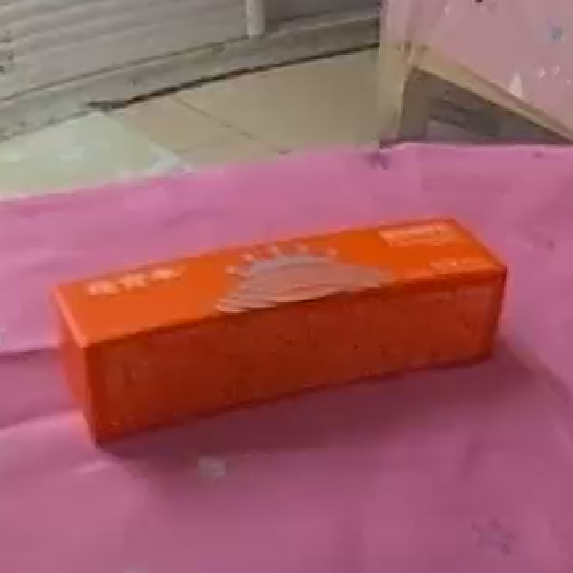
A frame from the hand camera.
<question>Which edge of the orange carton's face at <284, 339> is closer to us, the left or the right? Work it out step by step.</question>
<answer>Normal (right, down, forward): [0.39, 0.44, -0.81]
Result: Left</answer>
